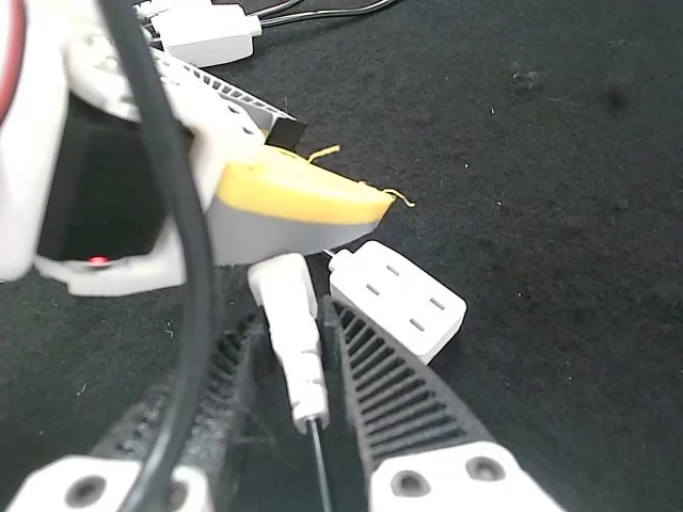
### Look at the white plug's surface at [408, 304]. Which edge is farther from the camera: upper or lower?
the upper edge

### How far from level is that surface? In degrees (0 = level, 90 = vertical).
0 degrees

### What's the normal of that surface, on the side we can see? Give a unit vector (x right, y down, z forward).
x=-0.02, y=-0.53, z=-0.85

